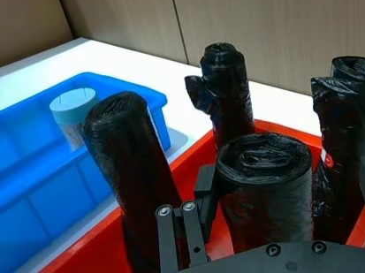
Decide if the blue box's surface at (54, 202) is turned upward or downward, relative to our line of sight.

down

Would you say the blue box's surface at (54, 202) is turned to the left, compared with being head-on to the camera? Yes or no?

no

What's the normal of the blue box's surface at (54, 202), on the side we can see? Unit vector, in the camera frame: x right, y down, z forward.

x=0.72, y=0.32, z=-0.62

